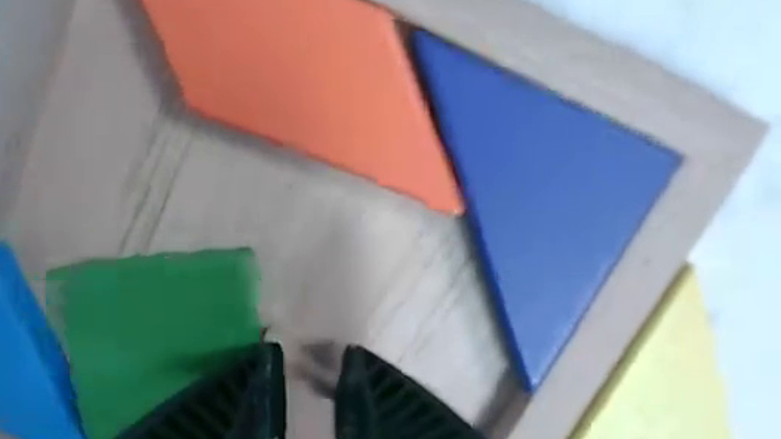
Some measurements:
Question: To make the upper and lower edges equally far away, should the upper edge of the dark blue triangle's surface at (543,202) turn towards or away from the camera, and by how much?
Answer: turn it away from the camera by 14°

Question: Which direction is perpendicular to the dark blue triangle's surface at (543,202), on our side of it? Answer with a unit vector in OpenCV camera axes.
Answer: [0.04, 0.26, -0.96]

